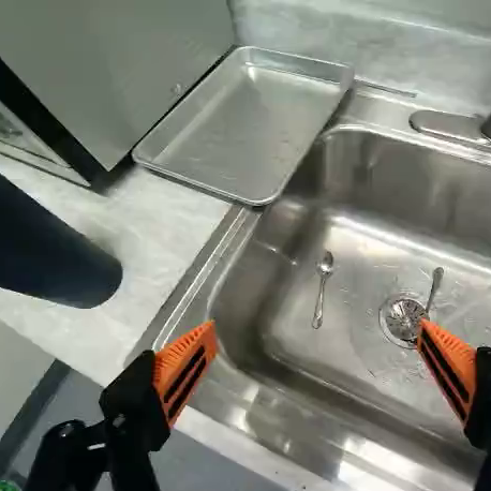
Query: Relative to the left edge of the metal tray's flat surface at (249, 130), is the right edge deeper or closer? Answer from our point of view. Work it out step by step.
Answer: Normal (right, down, forward): [-0.26, -0.49, -0.83]
Result: Closer
